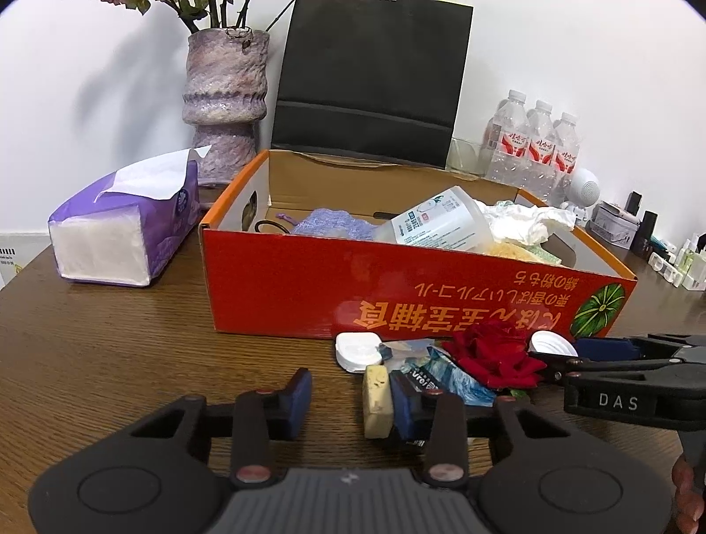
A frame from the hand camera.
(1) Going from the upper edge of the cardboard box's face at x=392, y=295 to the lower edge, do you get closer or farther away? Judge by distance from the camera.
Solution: Farther away
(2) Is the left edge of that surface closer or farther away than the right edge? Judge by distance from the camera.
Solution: Closer
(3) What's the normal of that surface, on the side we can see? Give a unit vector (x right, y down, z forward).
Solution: [0.08, 0.54, -0.83]
